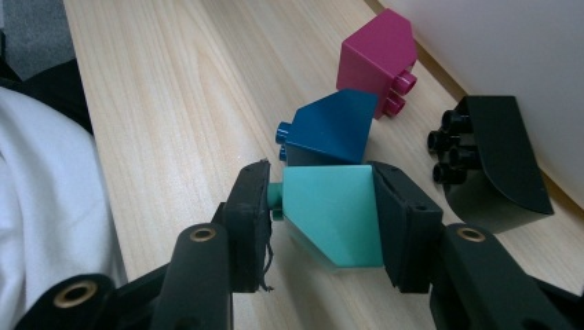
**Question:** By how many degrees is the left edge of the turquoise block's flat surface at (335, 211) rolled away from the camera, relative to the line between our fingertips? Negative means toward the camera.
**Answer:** -3

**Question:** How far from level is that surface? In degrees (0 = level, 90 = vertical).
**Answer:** 7 degrees

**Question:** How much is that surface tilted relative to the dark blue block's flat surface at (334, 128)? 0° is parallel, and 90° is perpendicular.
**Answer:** 7 degrees

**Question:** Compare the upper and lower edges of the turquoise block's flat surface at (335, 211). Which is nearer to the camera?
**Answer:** lower

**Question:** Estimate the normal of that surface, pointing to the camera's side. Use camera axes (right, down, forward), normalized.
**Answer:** (0.06, -0.36, -0.93)

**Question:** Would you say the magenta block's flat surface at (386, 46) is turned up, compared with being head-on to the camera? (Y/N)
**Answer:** Y

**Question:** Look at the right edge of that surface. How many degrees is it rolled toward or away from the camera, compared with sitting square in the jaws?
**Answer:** 3 degrees toward

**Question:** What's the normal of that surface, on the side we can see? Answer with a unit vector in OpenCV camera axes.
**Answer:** (-0.04, -0.41, -0.91)

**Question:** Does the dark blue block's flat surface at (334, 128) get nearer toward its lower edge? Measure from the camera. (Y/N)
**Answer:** Y

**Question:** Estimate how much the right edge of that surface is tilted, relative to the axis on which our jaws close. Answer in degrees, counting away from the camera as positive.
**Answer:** -3

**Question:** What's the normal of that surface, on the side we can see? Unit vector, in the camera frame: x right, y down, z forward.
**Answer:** (-0.04, -0.42, -0.91)

